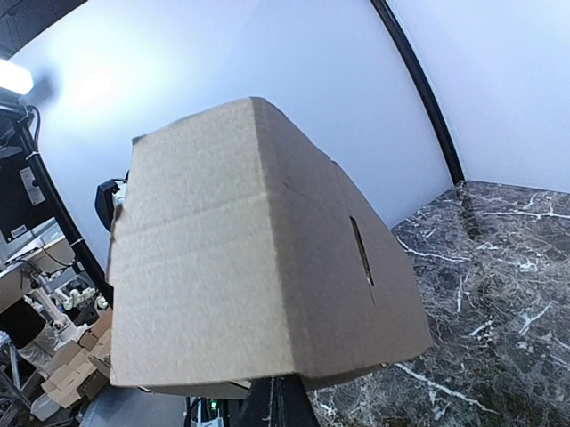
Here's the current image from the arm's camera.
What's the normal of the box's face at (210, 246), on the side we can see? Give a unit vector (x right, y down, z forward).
[-0.23, -0.49, -0.84]

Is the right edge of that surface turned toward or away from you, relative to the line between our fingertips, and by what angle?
toward by 14 deg

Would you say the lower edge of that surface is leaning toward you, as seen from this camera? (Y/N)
Y

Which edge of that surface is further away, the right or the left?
left

